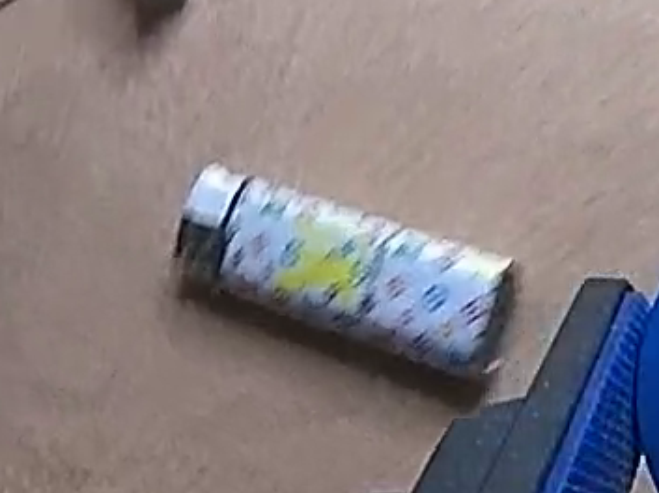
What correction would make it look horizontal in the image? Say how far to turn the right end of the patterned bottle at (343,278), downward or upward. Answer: Turn it 21 degrees up
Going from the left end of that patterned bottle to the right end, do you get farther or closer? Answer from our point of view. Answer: Closer
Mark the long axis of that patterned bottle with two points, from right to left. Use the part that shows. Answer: (508,338) and (181,212)
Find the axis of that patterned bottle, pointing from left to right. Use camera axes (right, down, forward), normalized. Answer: (0.78, 0.27, -0.57)
